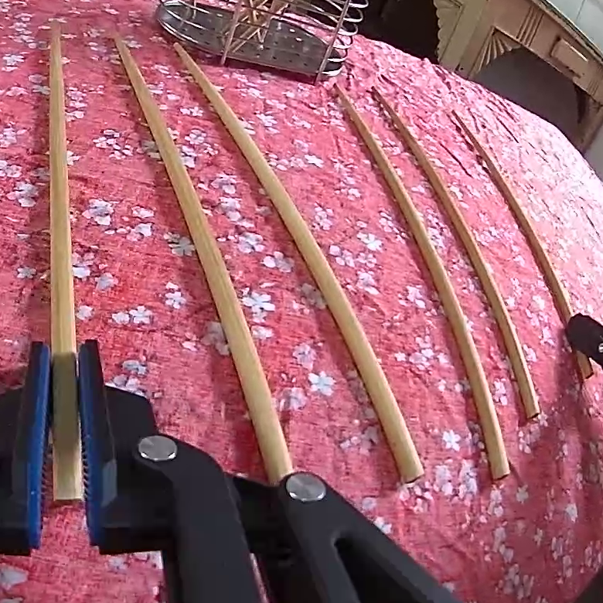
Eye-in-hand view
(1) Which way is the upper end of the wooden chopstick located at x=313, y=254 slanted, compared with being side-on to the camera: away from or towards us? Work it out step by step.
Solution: Ends: upper x=176, y=44; lower x=413, y=481
Axis, lower to upper (right, down, forward): [-0.41, -0.82, 0.40]
Result: Away from us.
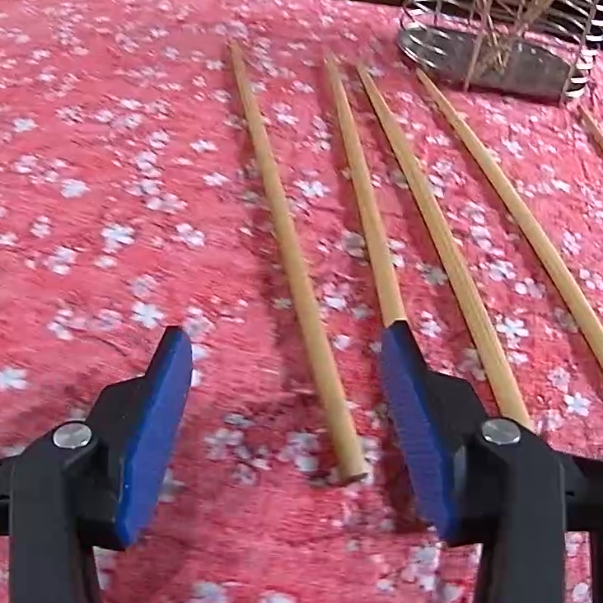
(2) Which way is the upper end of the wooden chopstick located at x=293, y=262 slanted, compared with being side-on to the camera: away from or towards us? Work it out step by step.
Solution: Ends: upper x=233, y=43; lower x=355, y=479
Axis, lower to upper (right, down, forward): [-0.21, -0.77, 0.60]
Result: Away from us.
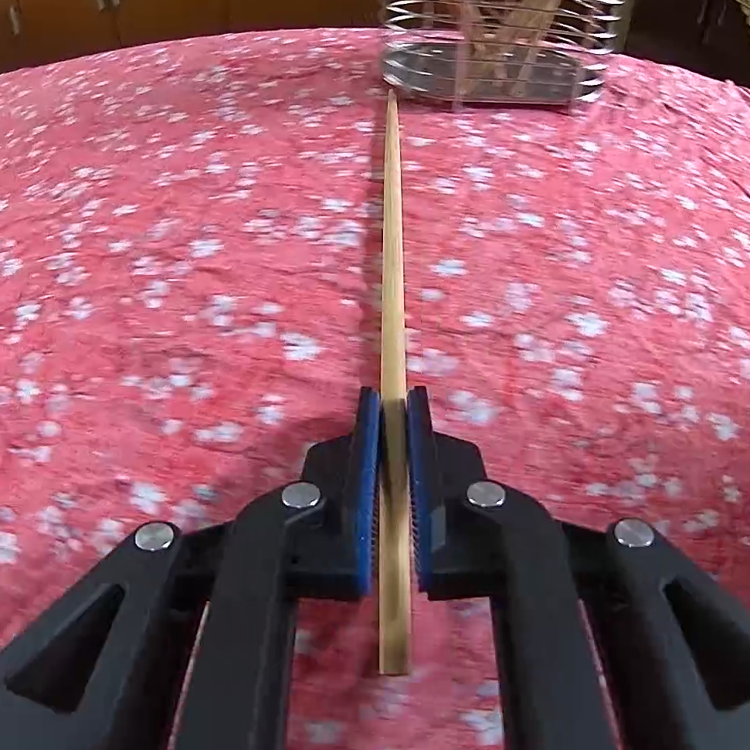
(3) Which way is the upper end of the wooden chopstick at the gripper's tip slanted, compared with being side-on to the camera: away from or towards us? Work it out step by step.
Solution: Ends: upper x=392, y=92; lower x=396, y=674
Axis, lower to upper (right, down, forward): [0.02, -0.84, 0.54]
Result: Away from us.
